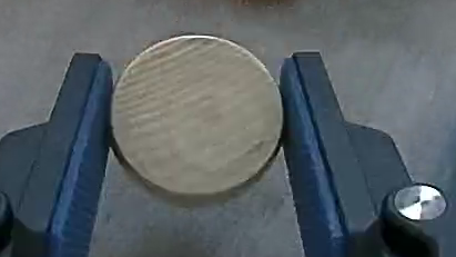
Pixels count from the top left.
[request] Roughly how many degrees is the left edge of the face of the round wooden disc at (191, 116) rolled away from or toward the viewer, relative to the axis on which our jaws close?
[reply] 0 degrees.
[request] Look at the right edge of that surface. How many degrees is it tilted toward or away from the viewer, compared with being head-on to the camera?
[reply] 1 degree away.
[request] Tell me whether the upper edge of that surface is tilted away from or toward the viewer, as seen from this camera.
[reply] Away.
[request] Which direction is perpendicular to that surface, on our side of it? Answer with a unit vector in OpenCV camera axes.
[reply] x=0.06, y=-0.29, z=-0.95
